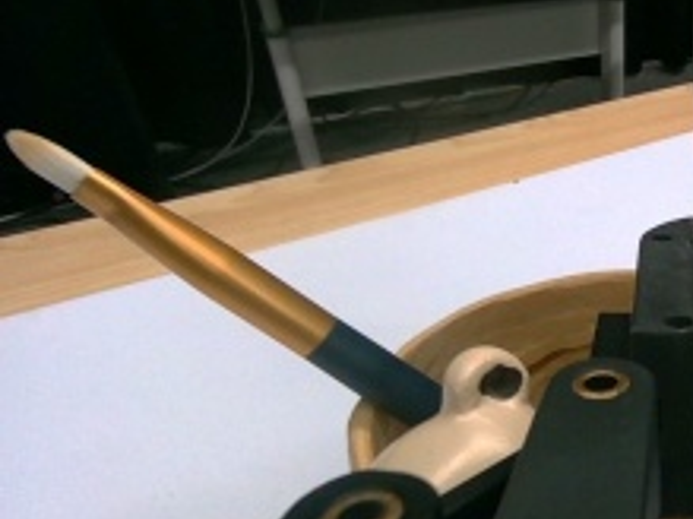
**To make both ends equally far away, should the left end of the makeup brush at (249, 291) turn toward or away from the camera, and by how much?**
turn it 2 deg away from the camera

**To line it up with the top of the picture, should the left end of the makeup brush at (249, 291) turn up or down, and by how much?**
turn it 34 deg down

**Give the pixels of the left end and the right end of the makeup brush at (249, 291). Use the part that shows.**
(9, 133) and (434, 414)

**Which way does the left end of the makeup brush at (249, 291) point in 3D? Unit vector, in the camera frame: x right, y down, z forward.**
[-0.77, -0.63, -0.10]

